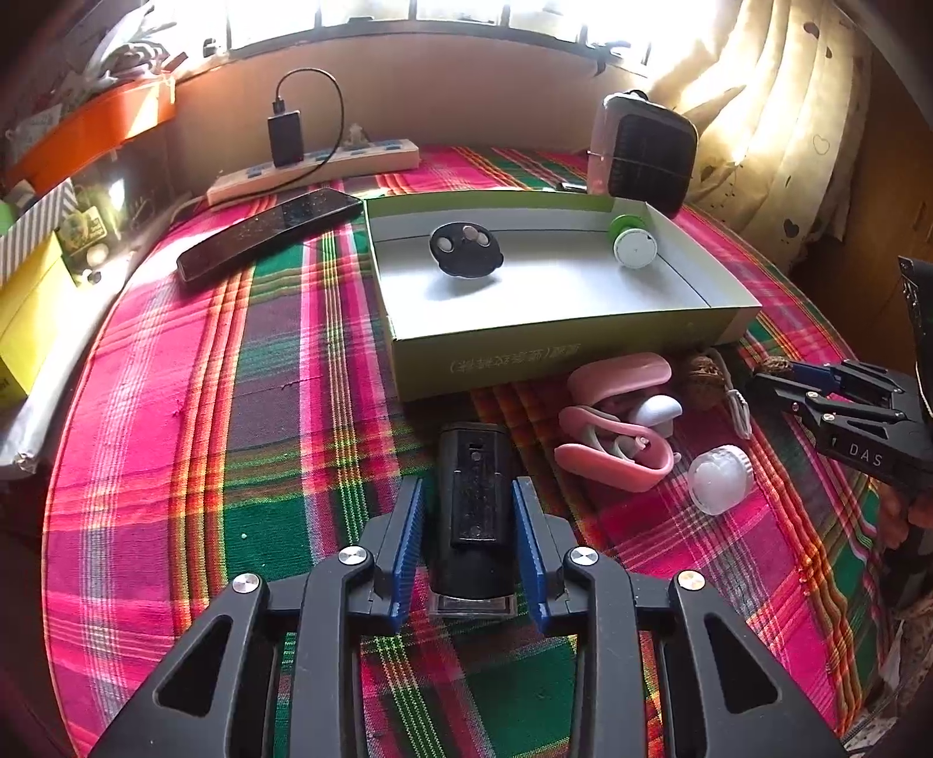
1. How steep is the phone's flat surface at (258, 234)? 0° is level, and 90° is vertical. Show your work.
Normal (right, down, forward): [0.06, -0.65, -0.76]
Up: [0.07, -0.65, -0.76]
Result: 1°
